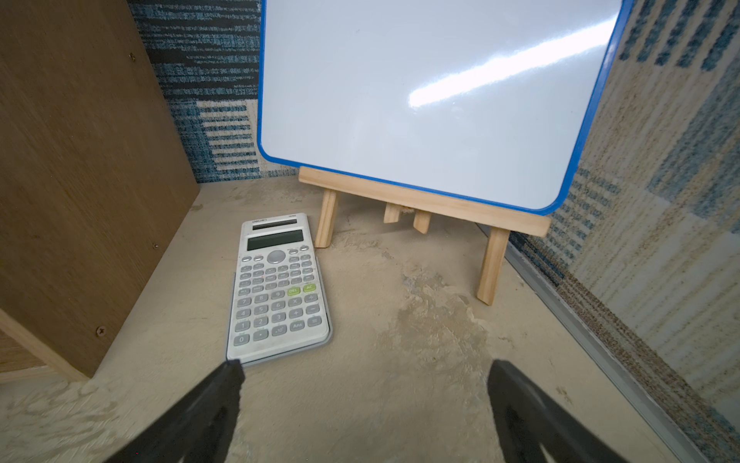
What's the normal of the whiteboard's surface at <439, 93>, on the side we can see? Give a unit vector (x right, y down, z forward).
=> (-0.31, 0.22, -0.93)
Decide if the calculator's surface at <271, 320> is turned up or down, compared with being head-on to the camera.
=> up
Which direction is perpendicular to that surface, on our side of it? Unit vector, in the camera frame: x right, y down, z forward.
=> (0.05, -0.79, -0.62)
